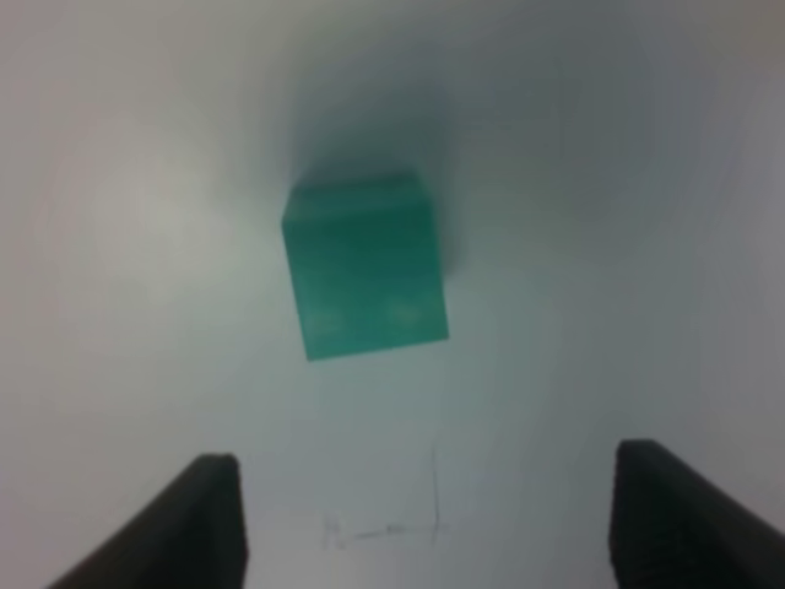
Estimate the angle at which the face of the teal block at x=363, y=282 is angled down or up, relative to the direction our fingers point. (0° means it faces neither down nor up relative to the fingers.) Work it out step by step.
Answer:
Normal (right, down, forward): (0.08, 0.27, -0.96)
Fingers: (-0.03, -0.38, 0.92)
Result: 7 degrees up
